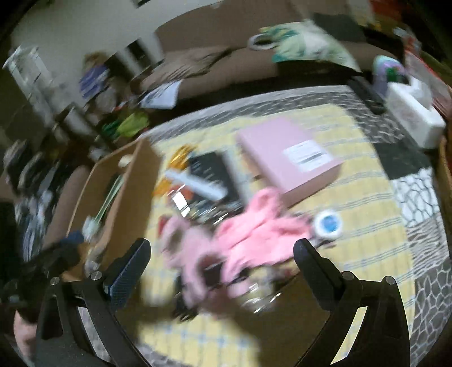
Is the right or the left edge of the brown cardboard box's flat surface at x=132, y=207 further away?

The right edge

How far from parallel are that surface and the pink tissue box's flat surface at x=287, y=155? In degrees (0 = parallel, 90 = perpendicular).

84°

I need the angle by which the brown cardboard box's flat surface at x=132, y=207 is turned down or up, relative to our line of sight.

Up by 11°

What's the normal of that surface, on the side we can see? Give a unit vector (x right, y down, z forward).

(0.95, -0.20, -0.24)

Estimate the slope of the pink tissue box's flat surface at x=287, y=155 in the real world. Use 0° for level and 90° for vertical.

8°

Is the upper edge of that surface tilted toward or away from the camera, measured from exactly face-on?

Away from the camera

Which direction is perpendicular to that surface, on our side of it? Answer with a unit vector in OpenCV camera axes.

(-0.21, -0.63, -0.75)

